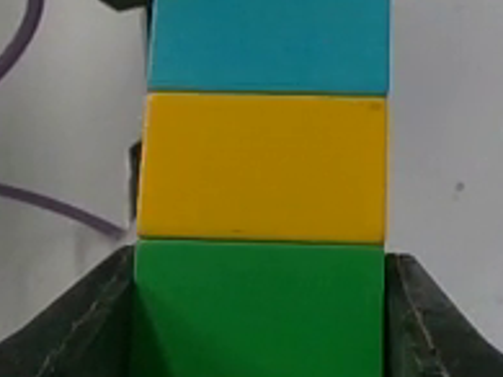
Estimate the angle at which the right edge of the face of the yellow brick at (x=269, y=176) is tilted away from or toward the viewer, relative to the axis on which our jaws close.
1 deg toward the viewer
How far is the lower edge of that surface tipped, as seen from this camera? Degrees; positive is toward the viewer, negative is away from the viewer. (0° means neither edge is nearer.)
11
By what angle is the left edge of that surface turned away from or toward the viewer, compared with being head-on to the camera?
3 deg away from the viewer
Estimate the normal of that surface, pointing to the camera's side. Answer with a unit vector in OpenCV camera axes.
(-0.07, -0.18, -0.98)
